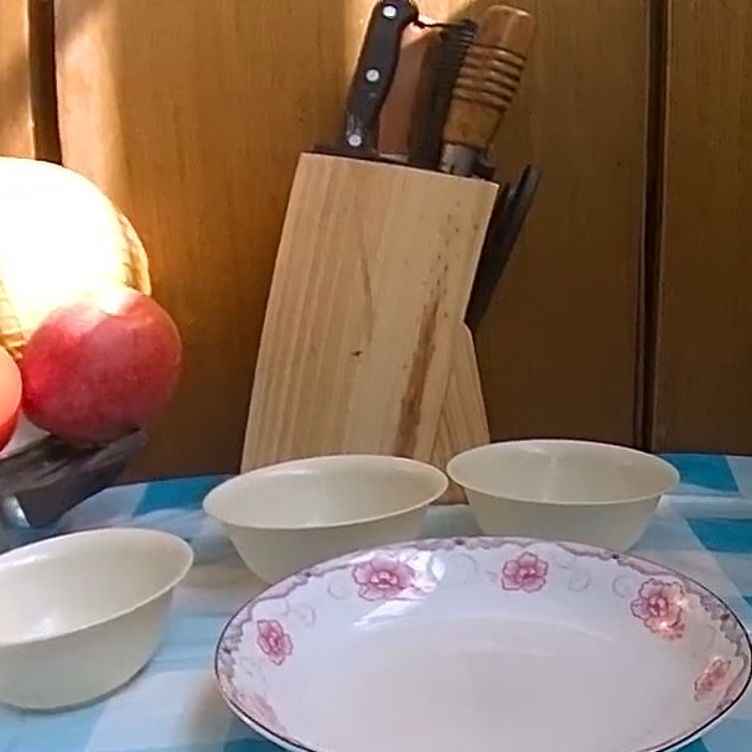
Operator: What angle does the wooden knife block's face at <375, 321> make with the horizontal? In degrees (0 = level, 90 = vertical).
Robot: 90 degrees
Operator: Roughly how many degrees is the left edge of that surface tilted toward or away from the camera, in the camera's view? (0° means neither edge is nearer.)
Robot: away from the camera by 3 degrees
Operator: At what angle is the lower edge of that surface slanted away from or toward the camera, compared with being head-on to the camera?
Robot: away from the camera by 7 degrees
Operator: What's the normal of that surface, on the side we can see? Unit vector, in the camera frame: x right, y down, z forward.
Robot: (-0.05, 0.18, -0.98)
